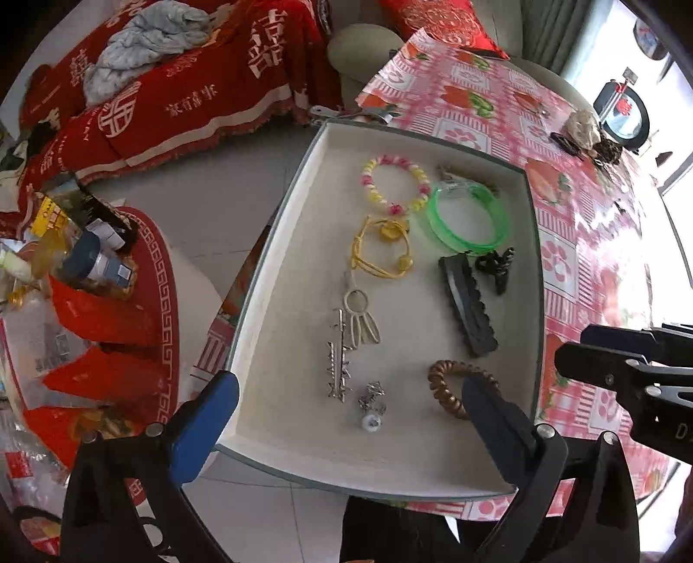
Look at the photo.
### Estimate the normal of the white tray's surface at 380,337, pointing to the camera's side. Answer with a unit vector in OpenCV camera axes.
x=-0.02, y=-0.35, z=-0.94

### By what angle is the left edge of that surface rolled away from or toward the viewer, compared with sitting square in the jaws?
Away by 1 degree.

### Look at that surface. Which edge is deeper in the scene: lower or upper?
Upper.

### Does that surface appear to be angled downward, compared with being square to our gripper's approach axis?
No.

